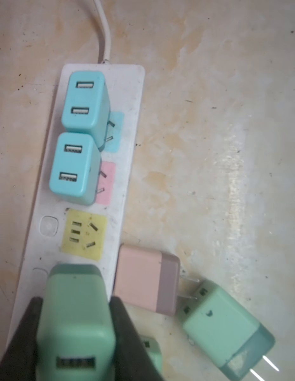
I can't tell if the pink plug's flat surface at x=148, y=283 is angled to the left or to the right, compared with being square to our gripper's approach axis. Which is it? Left.
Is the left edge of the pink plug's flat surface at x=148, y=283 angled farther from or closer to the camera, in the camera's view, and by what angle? Closer by 1°.
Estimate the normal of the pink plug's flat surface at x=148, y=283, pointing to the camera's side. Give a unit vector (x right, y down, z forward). x=0.03, y=-0.14, z=-0.99
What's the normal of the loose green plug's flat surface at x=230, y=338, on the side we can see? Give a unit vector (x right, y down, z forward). x=0.03, y=-0.19, z=-0.98
